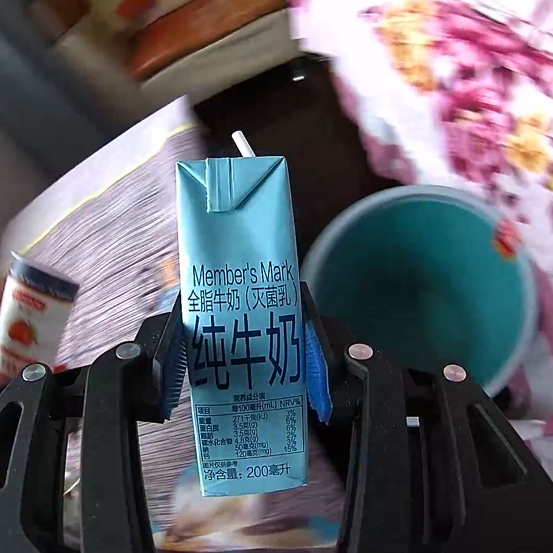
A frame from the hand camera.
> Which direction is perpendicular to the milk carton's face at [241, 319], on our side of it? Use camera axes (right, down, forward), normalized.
x=0.13, y=-0.03, z=-0.99
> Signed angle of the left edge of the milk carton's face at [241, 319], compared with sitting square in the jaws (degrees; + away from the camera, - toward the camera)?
-2
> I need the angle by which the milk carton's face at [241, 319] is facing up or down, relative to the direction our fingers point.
28 deg up
